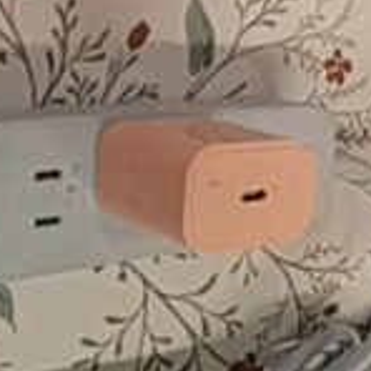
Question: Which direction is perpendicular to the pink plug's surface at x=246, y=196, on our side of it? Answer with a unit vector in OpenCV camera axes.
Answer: [0.59, 0.20, -0.78]

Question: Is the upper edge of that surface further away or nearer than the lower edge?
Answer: Nearer

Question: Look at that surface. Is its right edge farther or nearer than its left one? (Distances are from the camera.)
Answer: Farther

